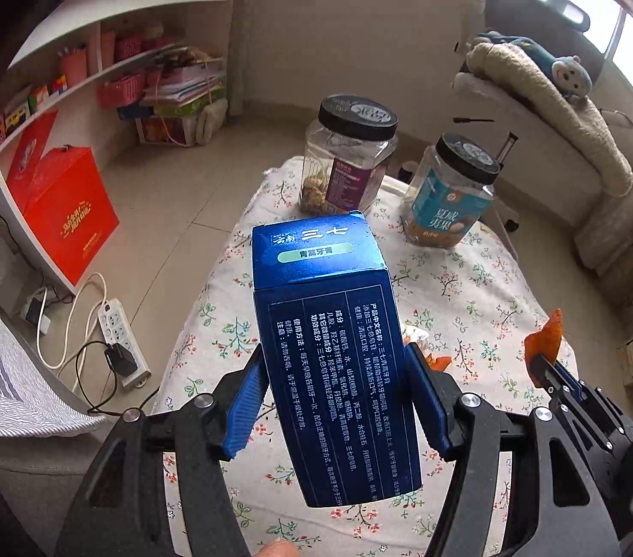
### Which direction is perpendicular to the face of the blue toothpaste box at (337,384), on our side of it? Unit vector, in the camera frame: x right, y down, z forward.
x=0.00, y=-0.16, z=-0.99

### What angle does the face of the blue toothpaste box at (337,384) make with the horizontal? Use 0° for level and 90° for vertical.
25°

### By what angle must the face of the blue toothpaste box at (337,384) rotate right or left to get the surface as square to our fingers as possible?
Turn it 4° left

